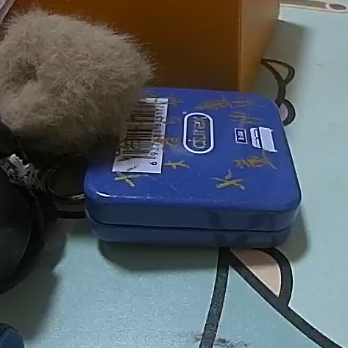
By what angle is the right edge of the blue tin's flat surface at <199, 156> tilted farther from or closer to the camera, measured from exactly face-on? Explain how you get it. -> Normal (right, down, forward): x=0.00, y=-0.74, z=-0.68
Result: farther by 4°
